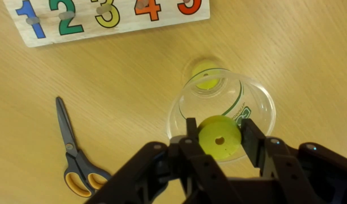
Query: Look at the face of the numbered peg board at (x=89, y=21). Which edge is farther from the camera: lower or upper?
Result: lower
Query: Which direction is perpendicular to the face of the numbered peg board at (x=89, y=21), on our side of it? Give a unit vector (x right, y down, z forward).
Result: x=-0.02, y=0.48, z=-0.88
